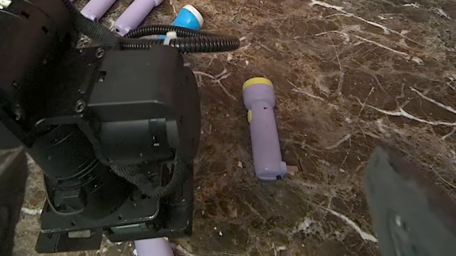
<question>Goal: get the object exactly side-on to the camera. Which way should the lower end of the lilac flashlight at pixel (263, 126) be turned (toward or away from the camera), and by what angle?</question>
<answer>Turn it away from the camera by 23 deg.</answer>
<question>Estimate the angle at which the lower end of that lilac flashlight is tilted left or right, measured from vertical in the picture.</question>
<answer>Right by 7 deg.</answer>
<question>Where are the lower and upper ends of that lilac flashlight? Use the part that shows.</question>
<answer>(270, 180) and (256, 77)</answer>
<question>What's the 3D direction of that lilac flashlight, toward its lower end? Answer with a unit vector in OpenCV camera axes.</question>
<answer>[0.05, 0.92, -0.39]</answer>
